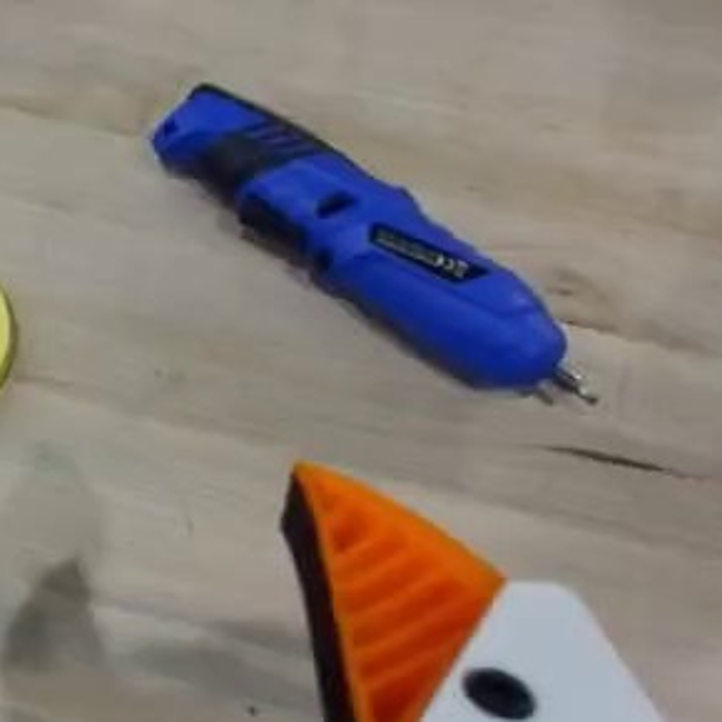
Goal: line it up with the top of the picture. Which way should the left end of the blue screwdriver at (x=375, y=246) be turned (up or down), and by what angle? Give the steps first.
Ends: left (x=180, y=95); right (x=585, y=410)
Result: Turn it 38° down.

